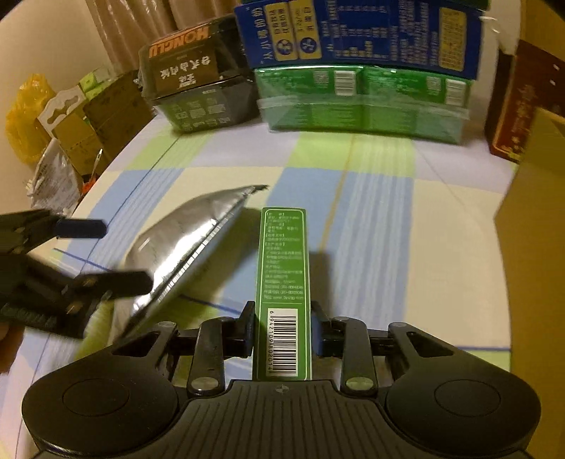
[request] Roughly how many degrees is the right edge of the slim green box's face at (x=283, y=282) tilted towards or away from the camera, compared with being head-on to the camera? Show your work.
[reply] Normal (right, down, forward): [0.04, -0.55, -0.83]
Result: away by 3°
